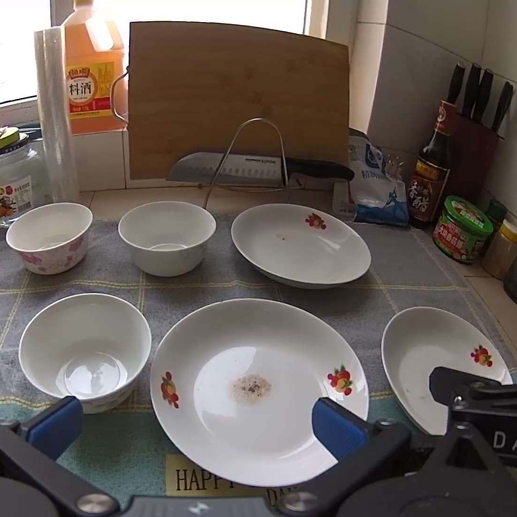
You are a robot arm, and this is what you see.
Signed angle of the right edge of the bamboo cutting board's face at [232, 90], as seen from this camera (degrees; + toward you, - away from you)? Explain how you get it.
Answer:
Normal (right, down, forward): (0.31, 0.30, -0.90)
Result: -15
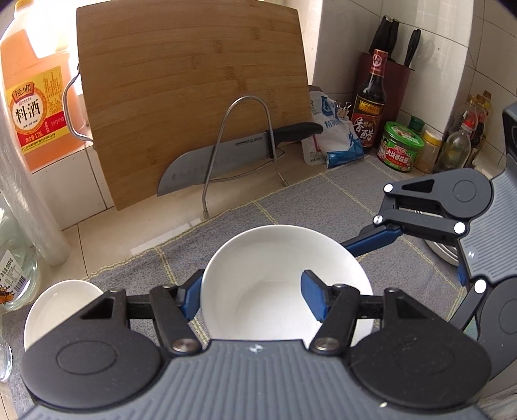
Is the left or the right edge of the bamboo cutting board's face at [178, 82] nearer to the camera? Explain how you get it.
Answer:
Normal (right, down, forward): (0.65, 0.28, -0.70)
Result: left
